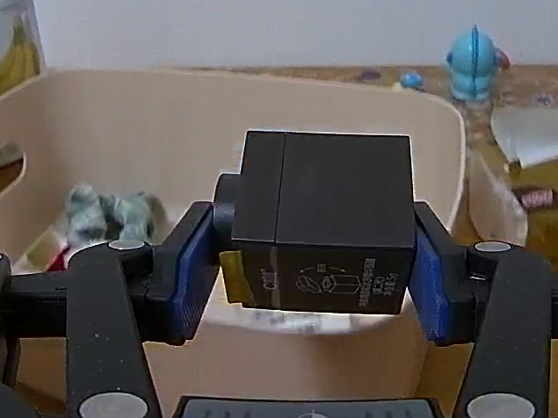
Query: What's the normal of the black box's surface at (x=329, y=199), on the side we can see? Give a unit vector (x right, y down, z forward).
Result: [0.00, -0.58, -0.82]
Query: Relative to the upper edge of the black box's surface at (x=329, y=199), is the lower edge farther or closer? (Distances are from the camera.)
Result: closer
